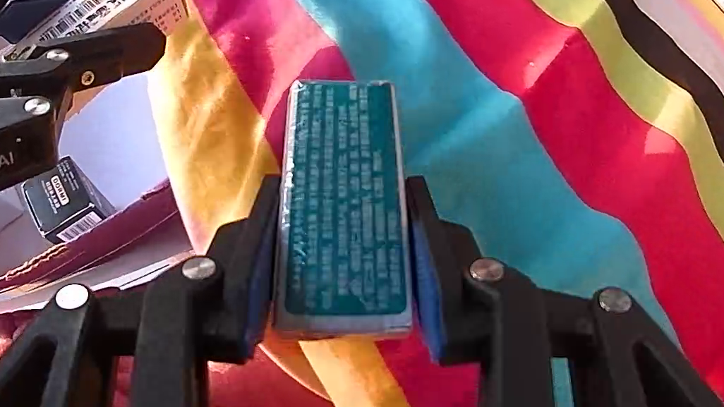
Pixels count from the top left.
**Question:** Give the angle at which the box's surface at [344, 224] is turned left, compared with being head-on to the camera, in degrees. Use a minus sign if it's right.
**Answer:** 0

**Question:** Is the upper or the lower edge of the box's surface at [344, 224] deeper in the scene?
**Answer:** The upper edge.

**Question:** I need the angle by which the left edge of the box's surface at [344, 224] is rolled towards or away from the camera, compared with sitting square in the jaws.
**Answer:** 0°.

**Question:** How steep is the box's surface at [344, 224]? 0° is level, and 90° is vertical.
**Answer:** 6°.

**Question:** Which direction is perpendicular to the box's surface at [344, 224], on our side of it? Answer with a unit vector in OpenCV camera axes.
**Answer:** [0.04, -0.40, -0.92]

